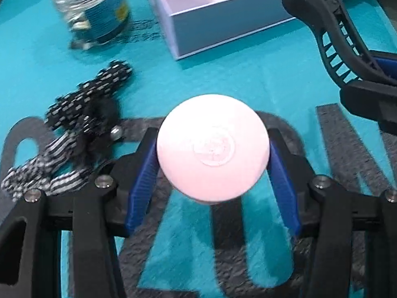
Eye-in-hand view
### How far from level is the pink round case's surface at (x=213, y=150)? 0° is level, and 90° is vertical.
5°.

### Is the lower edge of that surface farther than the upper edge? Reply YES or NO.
NO

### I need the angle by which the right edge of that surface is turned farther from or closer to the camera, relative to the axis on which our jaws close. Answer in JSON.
{"direction": "farther", "degrees": 2}

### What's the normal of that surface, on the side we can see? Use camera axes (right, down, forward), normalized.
x=-0.01, y=-0.22, z=-0.97

